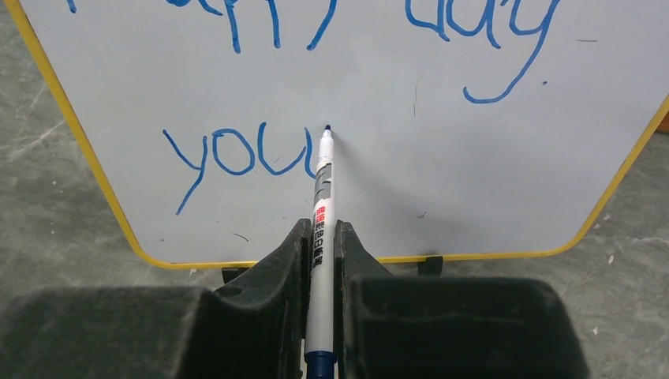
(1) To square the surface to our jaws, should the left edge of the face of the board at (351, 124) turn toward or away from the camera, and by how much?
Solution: Turn it 3° away from the camera.
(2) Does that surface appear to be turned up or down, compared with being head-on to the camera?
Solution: Down.
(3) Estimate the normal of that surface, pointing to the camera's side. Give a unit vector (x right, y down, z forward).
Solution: x=0.04, y=0.62, z=-0.78
